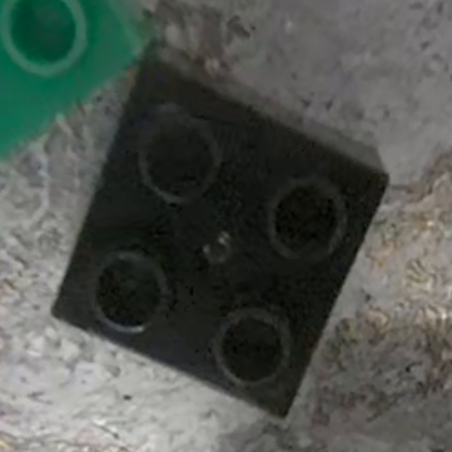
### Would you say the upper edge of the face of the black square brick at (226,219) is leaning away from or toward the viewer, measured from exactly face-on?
toward

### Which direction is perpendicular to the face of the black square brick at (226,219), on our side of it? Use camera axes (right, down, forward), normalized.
x=-0.05, y=0.20, z=-0.98

